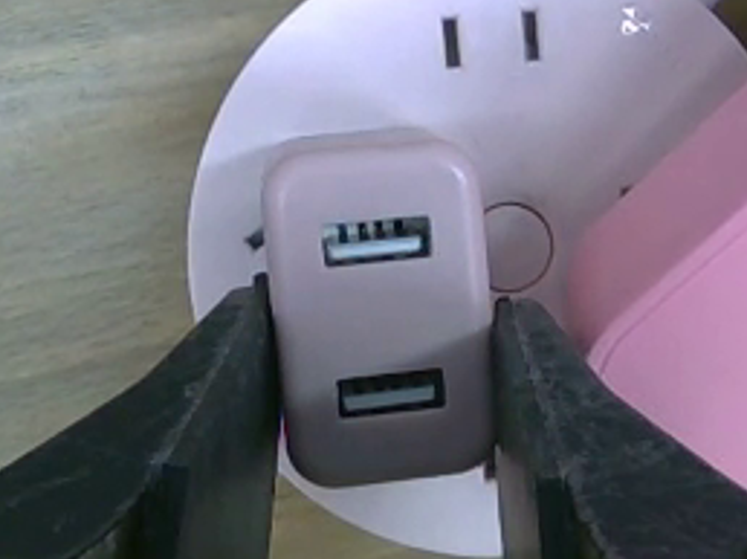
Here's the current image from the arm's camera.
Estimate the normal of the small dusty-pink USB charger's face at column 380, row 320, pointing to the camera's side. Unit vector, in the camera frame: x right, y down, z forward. x=0.03, y=0.20, z=-0.98
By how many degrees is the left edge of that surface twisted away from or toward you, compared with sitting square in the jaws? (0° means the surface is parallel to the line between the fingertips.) 5 degrees toward me
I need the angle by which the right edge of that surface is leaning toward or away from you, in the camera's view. 2 degrees away from me
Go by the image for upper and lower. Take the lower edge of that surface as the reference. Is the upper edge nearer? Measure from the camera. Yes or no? yes
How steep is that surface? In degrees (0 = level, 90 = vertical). 5 degrees
